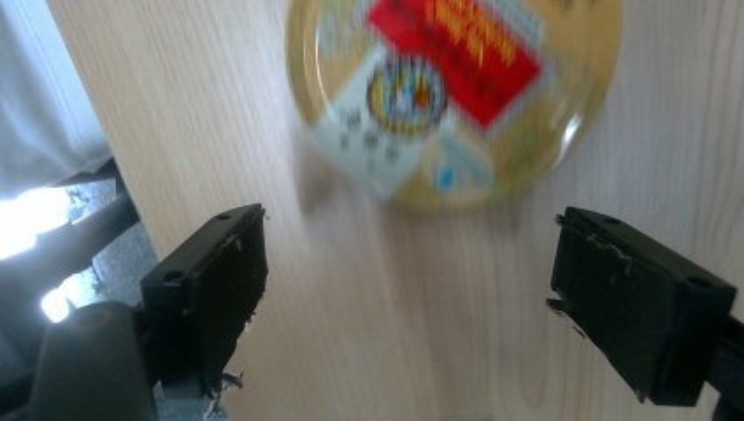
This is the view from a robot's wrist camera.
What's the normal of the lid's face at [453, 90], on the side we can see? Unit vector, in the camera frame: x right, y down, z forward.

(-0.10, 0.33, -0.94)

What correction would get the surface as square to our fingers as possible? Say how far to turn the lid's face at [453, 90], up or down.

turn it 2° up

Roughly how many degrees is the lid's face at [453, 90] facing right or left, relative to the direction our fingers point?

6° left

